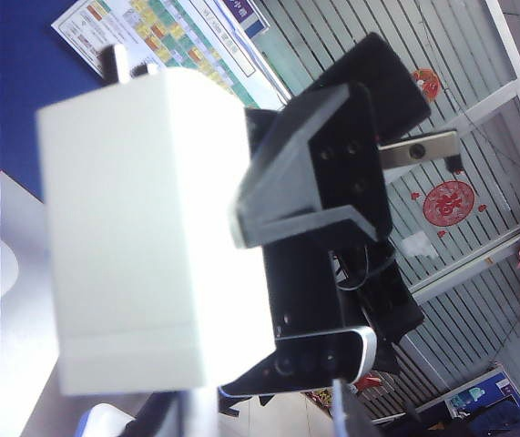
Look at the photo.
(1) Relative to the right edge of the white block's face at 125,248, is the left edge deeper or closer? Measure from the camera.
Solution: Deeper.
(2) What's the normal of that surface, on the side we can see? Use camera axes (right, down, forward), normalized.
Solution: (-0.35, -0.05, -0.93)
